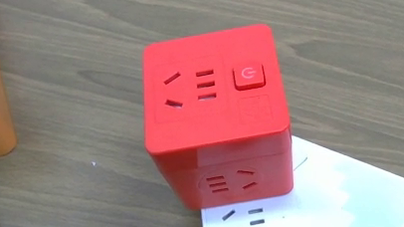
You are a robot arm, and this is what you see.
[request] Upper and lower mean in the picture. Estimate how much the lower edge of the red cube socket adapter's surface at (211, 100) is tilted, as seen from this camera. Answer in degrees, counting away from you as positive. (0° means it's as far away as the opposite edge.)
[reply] -34
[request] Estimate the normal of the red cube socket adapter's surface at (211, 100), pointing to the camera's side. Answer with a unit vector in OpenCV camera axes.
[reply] [-0.15, -0.53, -0.83]
